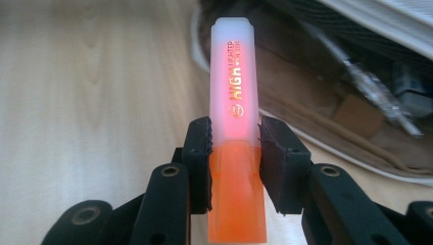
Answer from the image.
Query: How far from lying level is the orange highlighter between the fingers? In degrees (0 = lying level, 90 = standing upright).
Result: 0°
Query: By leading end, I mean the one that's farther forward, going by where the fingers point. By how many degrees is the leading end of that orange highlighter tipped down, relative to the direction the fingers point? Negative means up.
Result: -48
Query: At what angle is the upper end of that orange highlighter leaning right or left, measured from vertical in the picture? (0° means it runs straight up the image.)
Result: 0°
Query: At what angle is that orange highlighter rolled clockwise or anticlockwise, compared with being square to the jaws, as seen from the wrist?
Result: clockwise by 2°
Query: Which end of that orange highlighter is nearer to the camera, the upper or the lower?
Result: lower
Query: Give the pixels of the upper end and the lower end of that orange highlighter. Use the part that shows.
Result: (234, 17) and (235, 242)
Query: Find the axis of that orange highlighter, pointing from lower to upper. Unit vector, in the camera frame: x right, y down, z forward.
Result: [0.03, -0.91, 0.41]
